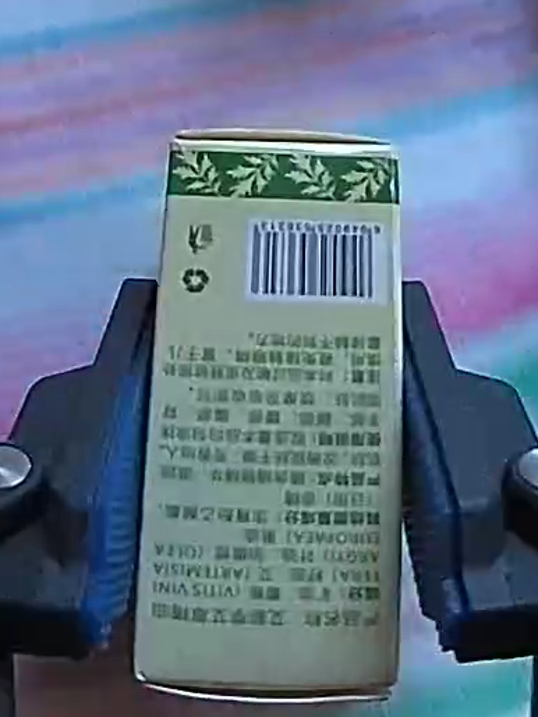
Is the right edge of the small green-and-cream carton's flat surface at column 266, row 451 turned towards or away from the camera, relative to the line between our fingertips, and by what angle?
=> 1 deg away from the camera.
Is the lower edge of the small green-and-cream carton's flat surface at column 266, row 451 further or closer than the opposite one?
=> Closer.
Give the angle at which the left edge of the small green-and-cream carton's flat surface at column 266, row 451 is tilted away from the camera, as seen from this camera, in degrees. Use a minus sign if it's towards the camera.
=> -2
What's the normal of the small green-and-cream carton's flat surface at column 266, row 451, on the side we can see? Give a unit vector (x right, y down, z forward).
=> [0.03, -0.26, -0.97]
